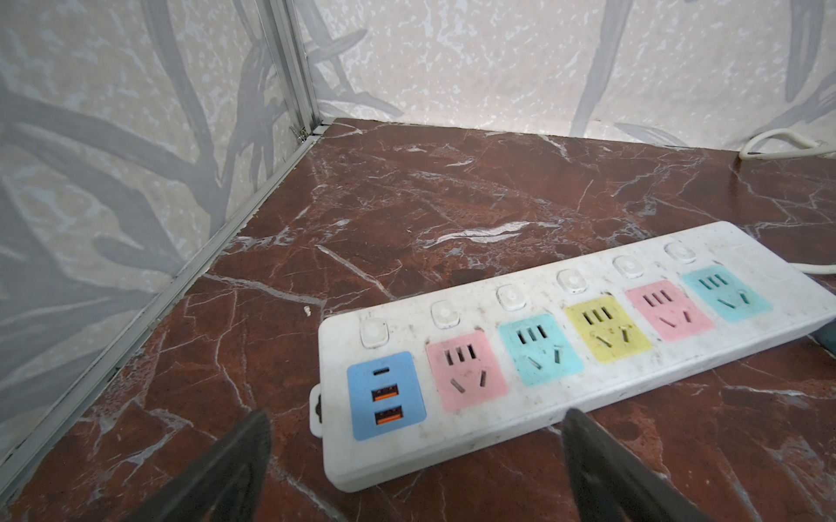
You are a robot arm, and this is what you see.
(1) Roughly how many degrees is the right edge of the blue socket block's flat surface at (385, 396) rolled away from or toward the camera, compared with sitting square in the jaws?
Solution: 1° toward
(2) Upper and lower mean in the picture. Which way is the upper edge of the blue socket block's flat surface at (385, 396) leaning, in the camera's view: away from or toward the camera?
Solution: away
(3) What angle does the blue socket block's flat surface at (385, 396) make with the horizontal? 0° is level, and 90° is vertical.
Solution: 1°
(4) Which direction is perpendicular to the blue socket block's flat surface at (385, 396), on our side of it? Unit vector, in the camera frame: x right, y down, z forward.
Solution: x=-0.01, y=-0.69, z=-0.73
